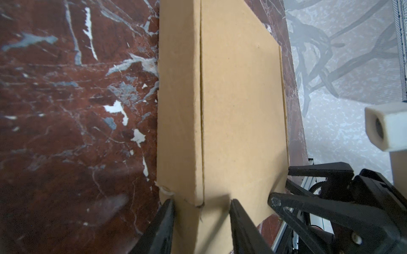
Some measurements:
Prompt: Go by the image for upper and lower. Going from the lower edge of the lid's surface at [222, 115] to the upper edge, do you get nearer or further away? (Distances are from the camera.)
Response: Further away

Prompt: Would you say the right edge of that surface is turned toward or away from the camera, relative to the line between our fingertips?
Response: Away

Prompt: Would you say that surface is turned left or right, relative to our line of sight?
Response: Right

